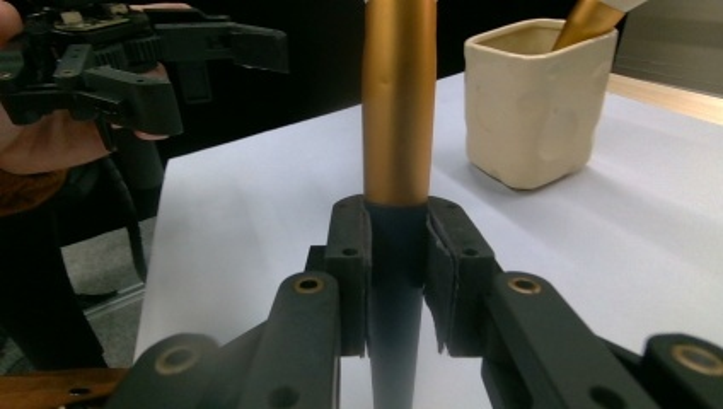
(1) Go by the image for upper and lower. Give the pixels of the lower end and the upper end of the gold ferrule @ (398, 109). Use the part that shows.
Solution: (396, 205) and (400, 0)
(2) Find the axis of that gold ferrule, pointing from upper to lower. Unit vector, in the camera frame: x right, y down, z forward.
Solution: x=0.01, y=0.94, z=0.33
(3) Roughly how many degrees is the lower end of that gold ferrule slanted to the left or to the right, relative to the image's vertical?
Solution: 1° to the left.
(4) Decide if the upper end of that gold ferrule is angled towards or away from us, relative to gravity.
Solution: Away from us.
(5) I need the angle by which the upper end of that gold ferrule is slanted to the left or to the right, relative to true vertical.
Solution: 9° to the right.
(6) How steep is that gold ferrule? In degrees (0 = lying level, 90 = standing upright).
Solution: 71°.
